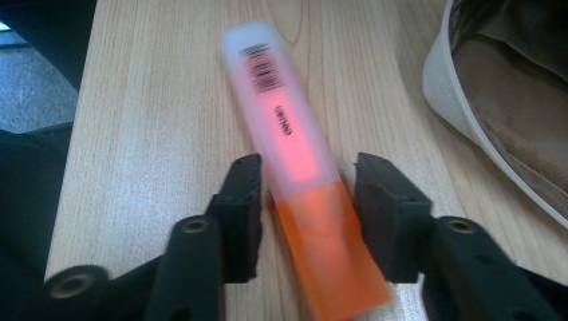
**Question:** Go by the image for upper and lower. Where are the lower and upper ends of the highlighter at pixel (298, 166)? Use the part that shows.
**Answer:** (354, 314) and (244, 23)

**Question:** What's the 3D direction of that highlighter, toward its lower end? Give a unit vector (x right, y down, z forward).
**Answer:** x=0.32, y=0.89, z=-0.32

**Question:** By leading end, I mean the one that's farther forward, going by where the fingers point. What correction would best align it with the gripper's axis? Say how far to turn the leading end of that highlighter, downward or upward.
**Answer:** Turn it 52 deg down.

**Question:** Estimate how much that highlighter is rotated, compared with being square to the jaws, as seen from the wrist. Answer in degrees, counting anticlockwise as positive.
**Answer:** 24

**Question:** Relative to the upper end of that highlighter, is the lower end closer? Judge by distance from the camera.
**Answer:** Yes.

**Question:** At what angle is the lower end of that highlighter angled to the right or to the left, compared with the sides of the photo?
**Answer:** 21 deg right.

